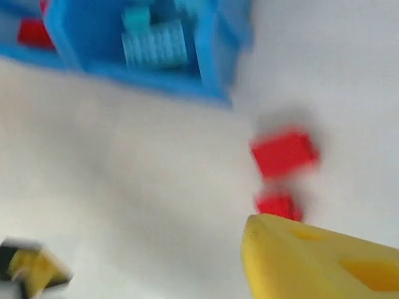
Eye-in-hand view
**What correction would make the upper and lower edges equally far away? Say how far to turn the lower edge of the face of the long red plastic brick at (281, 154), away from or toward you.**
Turn it away from me by 3°

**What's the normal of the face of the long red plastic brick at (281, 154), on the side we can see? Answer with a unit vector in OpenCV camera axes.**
x=-0.29, y=-0.07, z=-0.95

